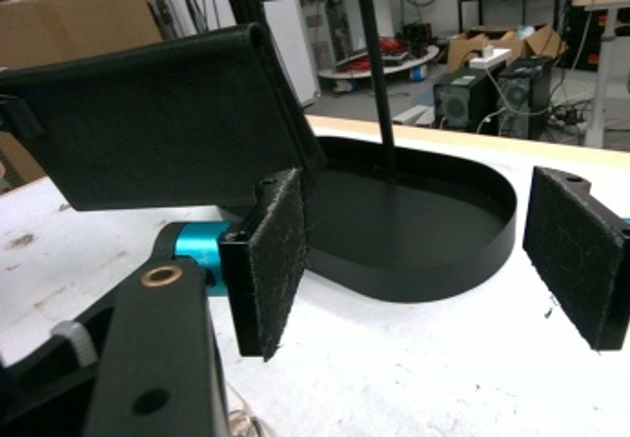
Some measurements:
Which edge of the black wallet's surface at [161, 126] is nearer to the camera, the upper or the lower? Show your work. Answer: Normal (right, down, forward): (-0.34, 0.63, -0.70)
Result: Upper.
